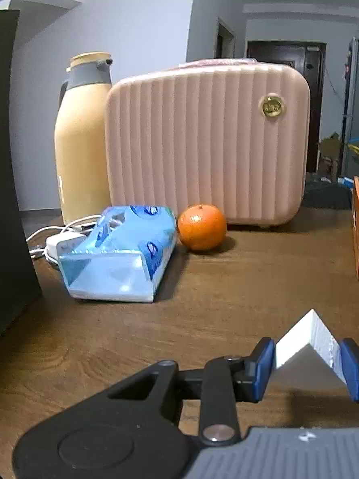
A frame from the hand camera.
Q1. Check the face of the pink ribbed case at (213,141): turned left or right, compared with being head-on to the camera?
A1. left

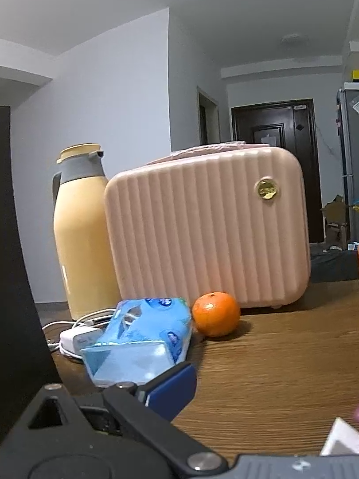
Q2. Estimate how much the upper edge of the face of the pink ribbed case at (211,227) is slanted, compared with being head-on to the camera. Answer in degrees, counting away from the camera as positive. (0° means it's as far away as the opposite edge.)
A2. -8

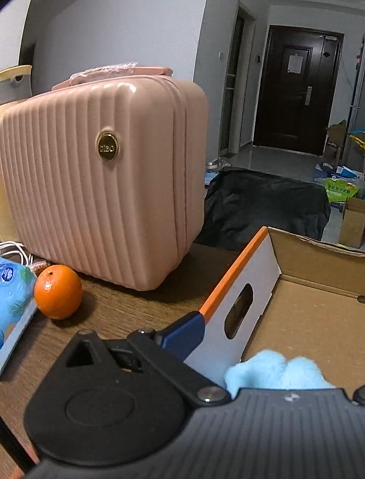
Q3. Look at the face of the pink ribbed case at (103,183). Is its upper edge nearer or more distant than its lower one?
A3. nearer

